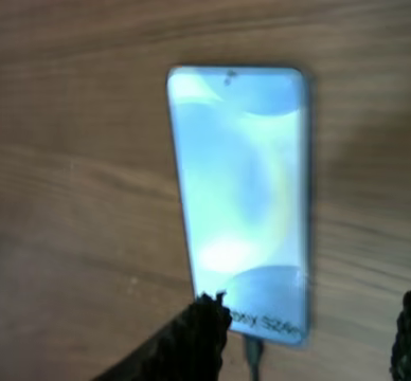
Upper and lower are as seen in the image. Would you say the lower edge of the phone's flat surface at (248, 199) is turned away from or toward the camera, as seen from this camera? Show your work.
Normal (right, down, forward): (-0.55, 0.31, -0.78)
Result: away
